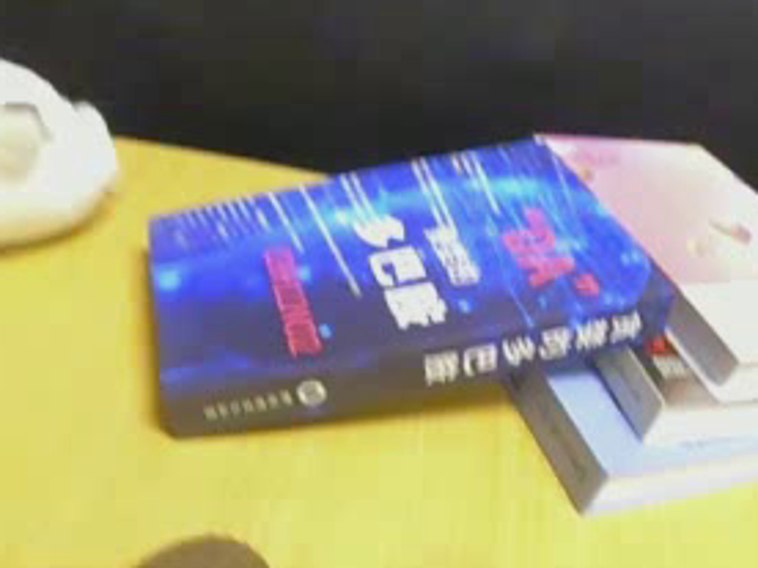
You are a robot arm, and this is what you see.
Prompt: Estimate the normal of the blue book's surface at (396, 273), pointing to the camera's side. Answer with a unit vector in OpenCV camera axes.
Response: [-0.07, -0.74, -0.67]

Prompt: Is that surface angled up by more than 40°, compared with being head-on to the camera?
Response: Yes

